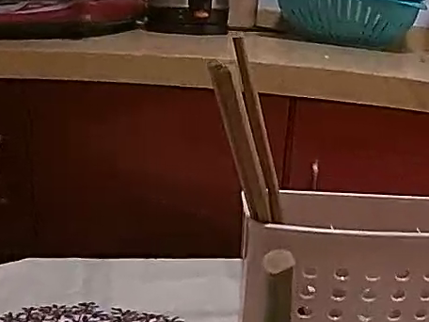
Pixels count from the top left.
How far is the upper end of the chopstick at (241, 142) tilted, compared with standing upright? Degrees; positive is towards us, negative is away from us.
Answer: 18
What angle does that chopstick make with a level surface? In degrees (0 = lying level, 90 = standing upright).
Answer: 65 degrees
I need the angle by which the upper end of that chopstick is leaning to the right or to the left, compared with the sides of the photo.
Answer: left by 16 degrees
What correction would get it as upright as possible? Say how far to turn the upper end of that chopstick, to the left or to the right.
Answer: turn it right by 18 degrees
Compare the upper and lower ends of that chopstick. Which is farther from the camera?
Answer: lower
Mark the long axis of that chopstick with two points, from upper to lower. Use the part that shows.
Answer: (217, 59) and (265, 224)
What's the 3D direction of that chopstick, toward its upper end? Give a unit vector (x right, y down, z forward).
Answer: [-0.27, -0.81, -0.52]
